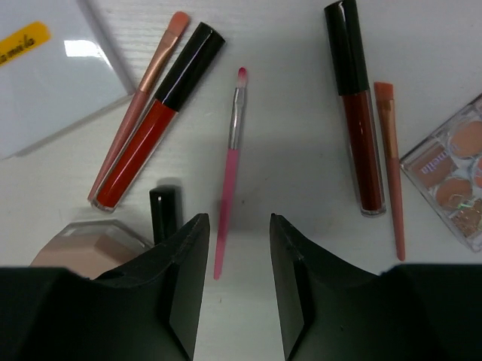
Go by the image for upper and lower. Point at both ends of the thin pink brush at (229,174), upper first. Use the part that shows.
(243,67) and (216,279)
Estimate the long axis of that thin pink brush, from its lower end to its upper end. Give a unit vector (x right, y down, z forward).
(0.13, -0.93, -0.35)
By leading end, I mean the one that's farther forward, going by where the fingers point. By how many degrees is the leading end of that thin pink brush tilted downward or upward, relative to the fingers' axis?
61° upward
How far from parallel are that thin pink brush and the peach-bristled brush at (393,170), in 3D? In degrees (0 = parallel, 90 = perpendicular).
24°
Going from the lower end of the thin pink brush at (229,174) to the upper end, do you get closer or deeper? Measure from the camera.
closer
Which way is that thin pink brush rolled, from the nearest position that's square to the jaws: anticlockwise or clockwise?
clockwise
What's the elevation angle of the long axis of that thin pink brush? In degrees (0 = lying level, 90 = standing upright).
1°
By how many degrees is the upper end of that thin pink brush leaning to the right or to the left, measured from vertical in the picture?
7° to the right
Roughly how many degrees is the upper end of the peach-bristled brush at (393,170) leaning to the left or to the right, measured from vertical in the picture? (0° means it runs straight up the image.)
7° to the left
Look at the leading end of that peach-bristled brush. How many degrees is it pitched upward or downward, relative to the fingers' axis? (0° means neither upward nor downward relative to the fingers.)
62° upward
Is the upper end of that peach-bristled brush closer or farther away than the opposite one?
closer
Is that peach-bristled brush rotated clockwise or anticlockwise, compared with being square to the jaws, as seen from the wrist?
anticlockwise
